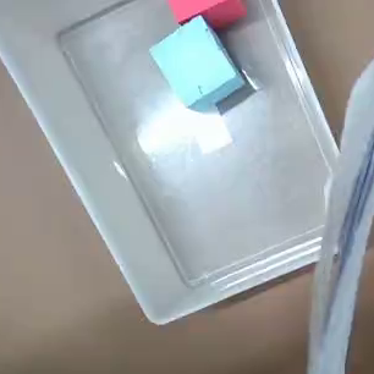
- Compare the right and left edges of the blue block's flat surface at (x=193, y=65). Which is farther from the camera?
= the left edge
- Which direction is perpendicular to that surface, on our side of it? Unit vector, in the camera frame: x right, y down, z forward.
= x=-0.24, y=0.07, z=-0.97
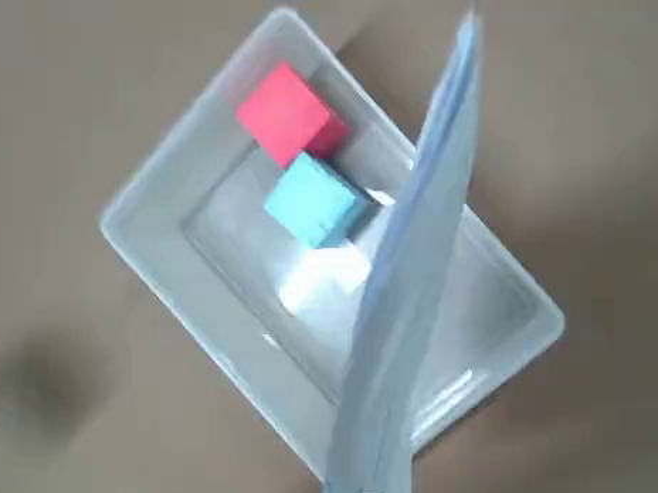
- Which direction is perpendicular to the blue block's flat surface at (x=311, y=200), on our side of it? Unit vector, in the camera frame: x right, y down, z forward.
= x=-0.25, y=0.01, z=-0.97
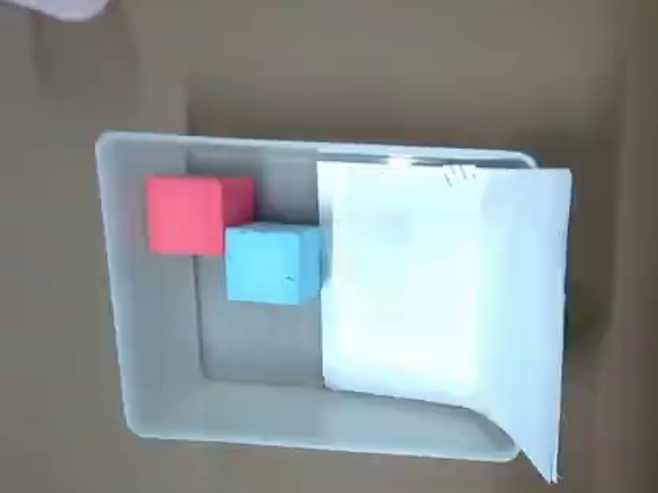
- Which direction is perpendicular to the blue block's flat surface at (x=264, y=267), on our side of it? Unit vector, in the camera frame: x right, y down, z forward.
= x=-0.29, y=0.13, z=-0.95
